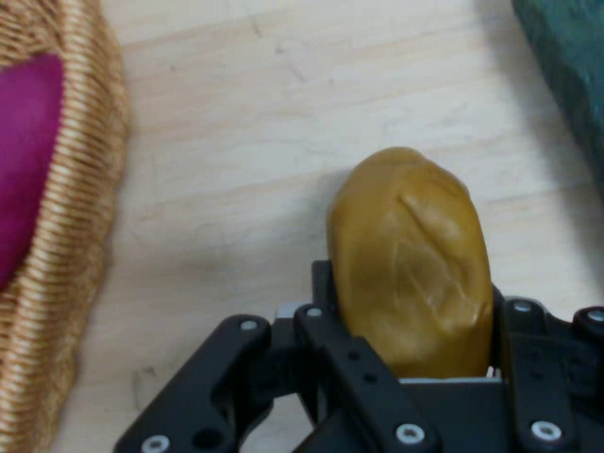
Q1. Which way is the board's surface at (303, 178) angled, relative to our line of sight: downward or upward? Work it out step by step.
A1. Normal (right, down, forward): x=-0.17, y=-0.11, z=-0.98
Result: up

